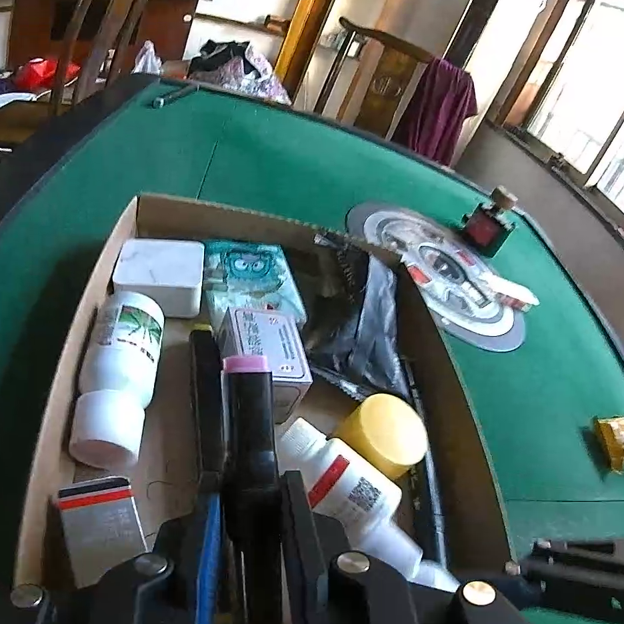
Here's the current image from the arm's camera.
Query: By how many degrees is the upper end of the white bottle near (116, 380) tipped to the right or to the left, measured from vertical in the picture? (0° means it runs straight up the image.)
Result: 10 degrees right
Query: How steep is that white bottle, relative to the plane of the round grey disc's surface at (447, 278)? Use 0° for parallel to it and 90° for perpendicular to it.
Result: 5 degrees
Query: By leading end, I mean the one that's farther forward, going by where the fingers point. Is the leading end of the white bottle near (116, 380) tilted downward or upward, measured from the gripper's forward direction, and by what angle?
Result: 43 degrees up
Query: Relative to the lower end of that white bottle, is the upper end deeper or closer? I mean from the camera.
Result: deeper
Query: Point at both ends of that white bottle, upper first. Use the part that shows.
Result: (134, 292) and (102, 468)
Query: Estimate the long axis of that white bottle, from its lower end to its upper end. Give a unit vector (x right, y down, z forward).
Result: [-0.10, -0.76, 0.65]
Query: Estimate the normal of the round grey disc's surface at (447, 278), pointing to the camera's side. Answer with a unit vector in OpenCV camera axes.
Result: [0.37, -0.69, -0.61]
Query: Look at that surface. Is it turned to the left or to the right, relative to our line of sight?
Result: right
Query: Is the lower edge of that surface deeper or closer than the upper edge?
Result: closer
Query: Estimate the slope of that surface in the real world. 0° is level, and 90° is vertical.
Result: 0 degrees
